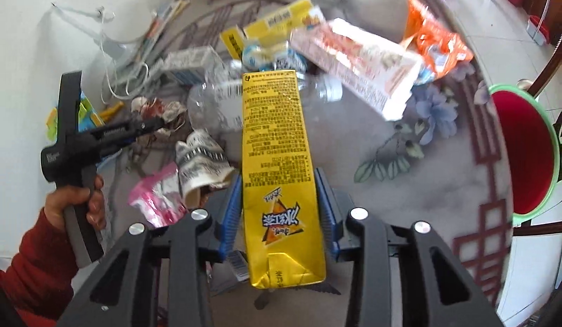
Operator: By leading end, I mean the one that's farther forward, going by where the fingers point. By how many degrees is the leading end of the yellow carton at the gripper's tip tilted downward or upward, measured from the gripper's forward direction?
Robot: 44 deg upward
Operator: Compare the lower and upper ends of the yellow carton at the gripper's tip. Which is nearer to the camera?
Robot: The lower end
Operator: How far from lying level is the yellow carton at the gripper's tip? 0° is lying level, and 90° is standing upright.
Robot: 2 deg
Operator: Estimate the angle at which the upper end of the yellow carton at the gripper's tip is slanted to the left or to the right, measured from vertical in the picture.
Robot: 5 deg to the left
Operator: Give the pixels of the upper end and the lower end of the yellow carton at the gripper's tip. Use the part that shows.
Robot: (269, 71) and (289, 286)
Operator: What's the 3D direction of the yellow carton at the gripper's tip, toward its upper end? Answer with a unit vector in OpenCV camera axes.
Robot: x=-0.09, y=-0.94, z=0.34
